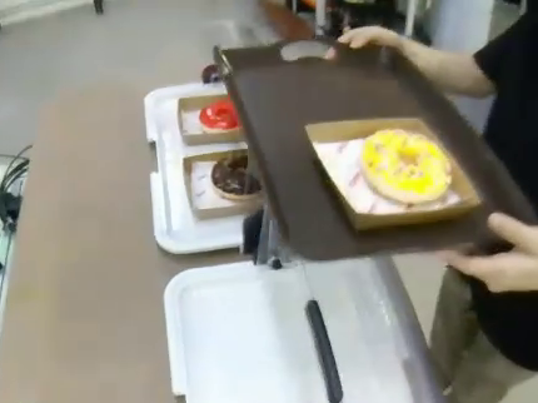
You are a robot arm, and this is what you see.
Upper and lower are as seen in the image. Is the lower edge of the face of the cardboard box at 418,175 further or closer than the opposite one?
Closer.
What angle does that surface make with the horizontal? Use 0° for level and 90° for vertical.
8°.
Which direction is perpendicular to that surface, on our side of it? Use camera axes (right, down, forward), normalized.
x=-0.11, y=-0.67, z=-0.73
